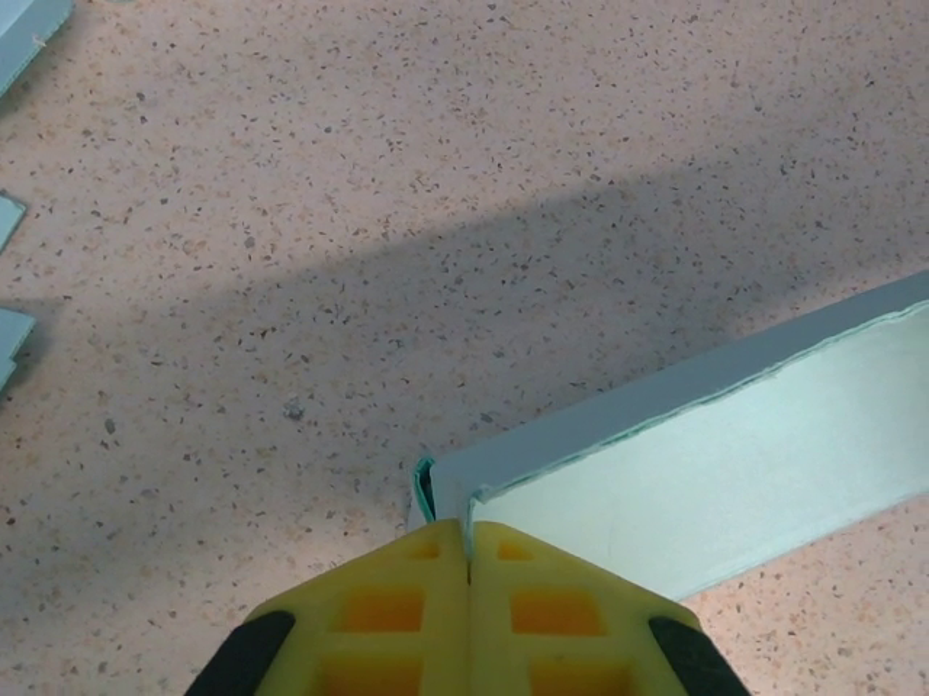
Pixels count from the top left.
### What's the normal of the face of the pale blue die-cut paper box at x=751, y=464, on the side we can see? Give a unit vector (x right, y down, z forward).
(0.20, 0.05, -0.98)

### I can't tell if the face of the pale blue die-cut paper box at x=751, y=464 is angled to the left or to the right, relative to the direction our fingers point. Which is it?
To the right.

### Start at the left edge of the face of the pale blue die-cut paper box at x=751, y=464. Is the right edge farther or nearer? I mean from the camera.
Farther.

